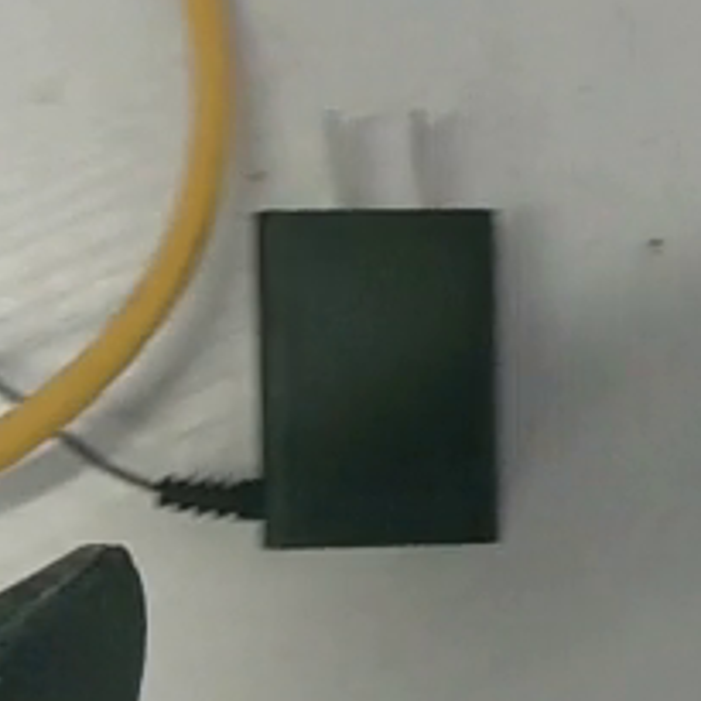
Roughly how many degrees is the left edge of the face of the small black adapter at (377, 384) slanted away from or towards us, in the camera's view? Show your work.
Normal (right, down, forward): x=0.06, y=-0.01, z=-1.00
Result: 4° towards us
